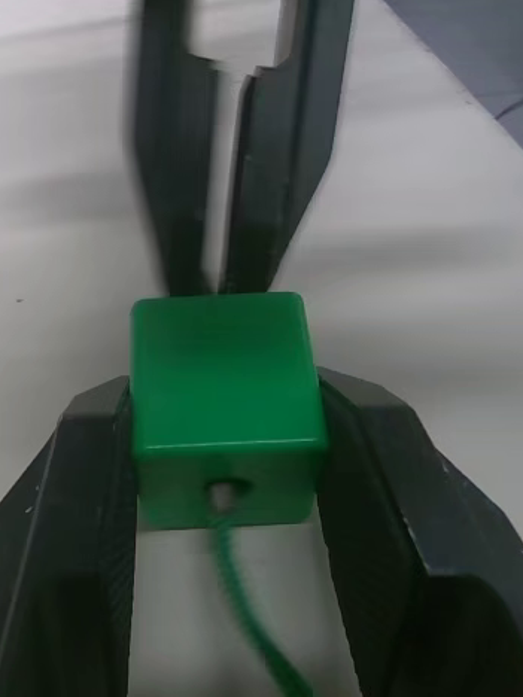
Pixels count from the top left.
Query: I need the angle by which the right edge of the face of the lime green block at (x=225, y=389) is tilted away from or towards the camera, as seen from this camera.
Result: 1 deg away from the camera.
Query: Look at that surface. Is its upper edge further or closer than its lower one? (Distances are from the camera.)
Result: Further.
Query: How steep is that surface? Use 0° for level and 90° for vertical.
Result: 4 deg.
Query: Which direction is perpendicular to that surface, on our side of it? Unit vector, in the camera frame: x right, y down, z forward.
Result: x=0.06, y=-0.56, z=-0.83
